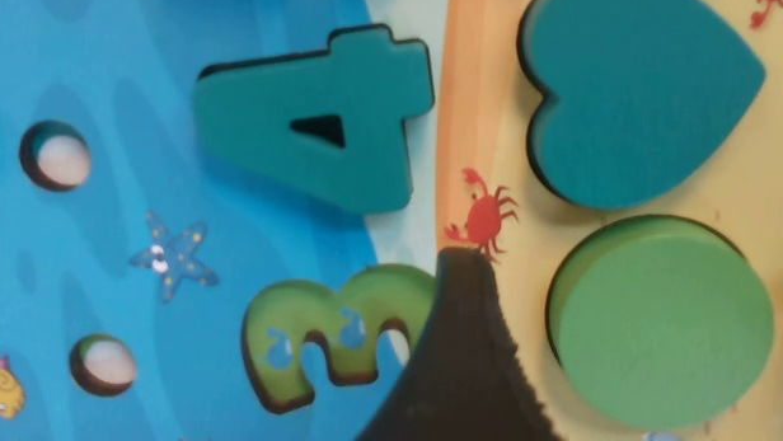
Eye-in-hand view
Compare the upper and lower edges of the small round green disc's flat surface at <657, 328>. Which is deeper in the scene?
lower
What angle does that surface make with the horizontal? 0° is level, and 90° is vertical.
2°
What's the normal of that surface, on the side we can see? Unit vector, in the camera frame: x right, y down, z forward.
[-0.07, 0.28, -0.96]
